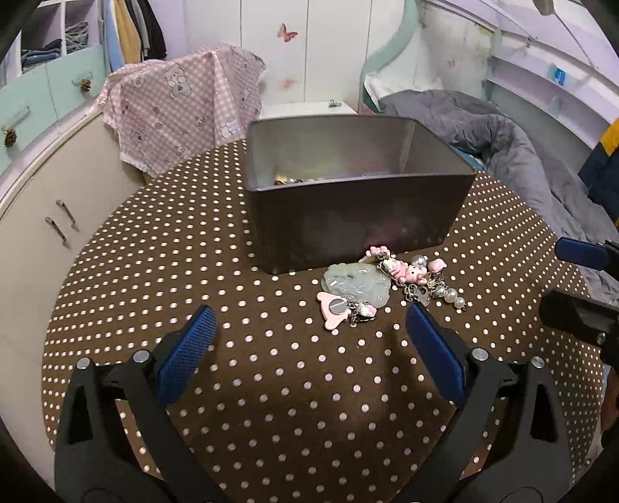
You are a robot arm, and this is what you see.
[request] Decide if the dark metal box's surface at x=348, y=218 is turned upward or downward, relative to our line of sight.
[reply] Down.
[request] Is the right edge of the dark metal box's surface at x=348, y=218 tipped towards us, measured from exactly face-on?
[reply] Nope.
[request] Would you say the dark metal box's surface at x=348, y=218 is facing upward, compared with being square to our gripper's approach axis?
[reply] Nope.
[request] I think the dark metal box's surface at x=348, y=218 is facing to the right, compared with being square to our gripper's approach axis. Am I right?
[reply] Yep.
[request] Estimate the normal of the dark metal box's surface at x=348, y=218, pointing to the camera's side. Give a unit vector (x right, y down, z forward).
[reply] [0.19, 0.77, -0.61]
